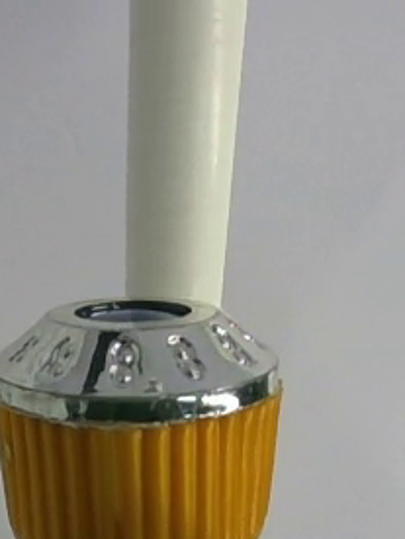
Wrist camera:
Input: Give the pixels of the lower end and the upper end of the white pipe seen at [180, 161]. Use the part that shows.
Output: [178, 302] and [183, 0]
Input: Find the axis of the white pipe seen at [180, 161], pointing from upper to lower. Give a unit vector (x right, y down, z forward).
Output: [-0.02, 0.96, 0.27]
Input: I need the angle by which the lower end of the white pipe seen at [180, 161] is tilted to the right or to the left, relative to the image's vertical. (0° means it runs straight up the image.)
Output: Left by 1 degree
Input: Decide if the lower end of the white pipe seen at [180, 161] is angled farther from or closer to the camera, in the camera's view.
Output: Farther
